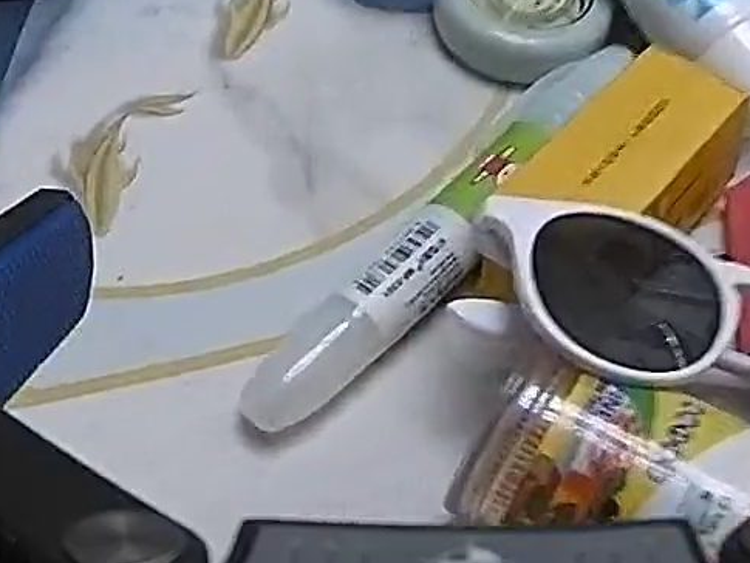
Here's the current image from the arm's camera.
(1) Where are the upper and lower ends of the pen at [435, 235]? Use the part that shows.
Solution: [607, 33] and [259, 432]
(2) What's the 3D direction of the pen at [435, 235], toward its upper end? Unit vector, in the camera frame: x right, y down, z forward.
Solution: (0.60, -0.68, 0.41)
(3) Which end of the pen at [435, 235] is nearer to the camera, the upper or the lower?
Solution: Lower
